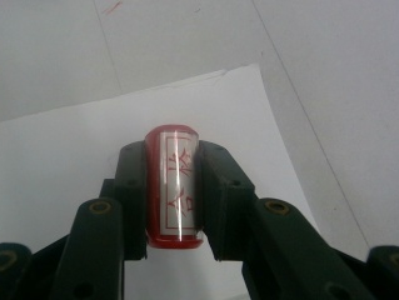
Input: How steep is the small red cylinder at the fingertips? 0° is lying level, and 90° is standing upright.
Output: 4 degrees.
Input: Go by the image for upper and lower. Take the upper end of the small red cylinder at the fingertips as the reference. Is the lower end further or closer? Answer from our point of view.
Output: Closer.
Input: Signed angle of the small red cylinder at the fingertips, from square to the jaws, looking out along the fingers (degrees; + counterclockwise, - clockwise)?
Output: -1
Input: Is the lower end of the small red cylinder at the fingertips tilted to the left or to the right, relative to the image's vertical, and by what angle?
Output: 0 degrees.
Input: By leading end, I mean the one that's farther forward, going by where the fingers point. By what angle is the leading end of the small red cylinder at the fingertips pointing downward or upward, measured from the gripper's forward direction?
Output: Up by 54 degrees.
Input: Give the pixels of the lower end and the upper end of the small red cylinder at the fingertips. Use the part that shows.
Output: (x=171, y=248) and (x=170, y=125)
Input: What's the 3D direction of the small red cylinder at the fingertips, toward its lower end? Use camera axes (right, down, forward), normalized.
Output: [0.04, 0.95, -0.32]
